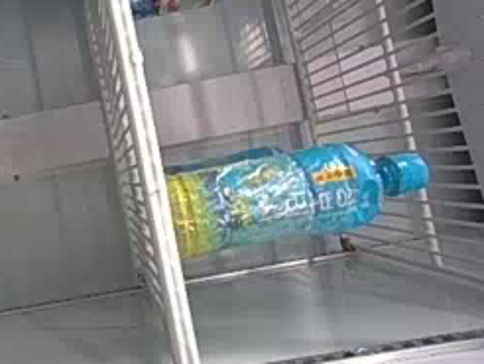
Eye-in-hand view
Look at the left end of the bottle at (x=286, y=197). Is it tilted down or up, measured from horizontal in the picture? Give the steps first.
Ends: left (x=172, y=218); right (x=429, y=171)
Result: Down.
